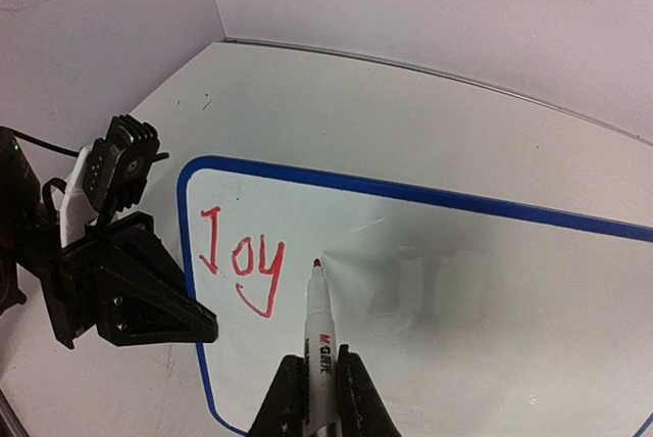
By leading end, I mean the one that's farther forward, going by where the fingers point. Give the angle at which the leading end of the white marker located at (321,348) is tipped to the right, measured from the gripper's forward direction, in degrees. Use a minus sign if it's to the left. -1
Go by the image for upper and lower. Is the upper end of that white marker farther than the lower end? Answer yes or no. Yes.
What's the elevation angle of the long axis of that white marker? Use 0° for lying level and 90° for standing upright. 28°.
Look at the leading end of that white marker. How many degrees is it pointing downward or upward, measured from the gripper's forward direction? Down by 4°.
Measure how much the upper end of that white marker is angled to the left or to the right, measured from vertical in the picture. Left by 2°.
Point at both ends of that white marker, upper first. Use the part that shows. (318,259) and (324,436)
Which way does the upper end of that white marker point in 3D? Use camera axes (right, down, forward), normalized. [-0.04, -0.44, 0.89]
